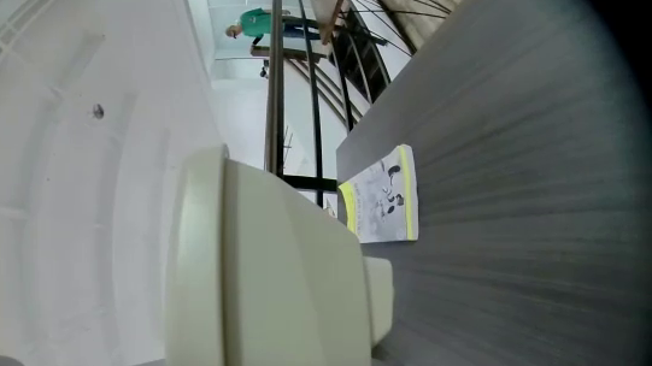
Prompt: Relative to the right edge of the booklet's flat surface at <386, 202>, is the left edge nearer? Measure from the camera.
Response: No

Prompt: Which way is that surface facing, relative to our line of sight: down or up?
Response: Up

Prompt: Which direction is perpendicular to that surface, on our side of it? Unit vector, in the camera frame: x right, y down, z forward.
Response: [-0.94, -0.10, -0.34]

